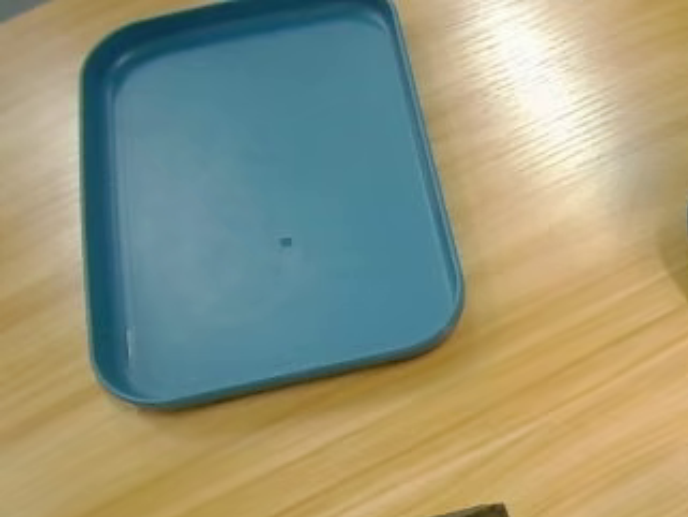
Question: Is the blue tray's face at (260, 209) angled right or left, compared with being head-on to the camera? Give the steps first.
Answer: Normal (right, down, forward): x=-0.36, y=-0.59, z=-0.73
Result: Left

